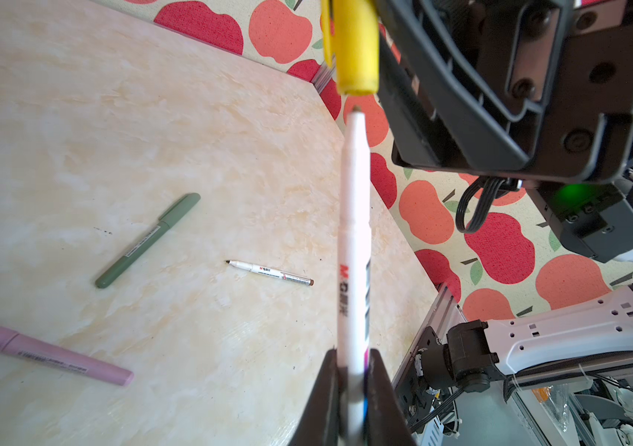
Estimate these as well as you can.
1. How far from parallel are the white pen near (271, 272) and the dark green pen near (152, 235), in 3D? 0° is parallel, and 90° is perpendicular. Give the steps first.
Ends: right (313, 283); left (225, 261)
Axis, left to right (right, down, forward): [0.81, 0.32, 0.49]
Other ends: right (196, 192); left (98, 287)
Other axis, left to right: [0.25, -0.65, 0.72]
Result: 70 degrees
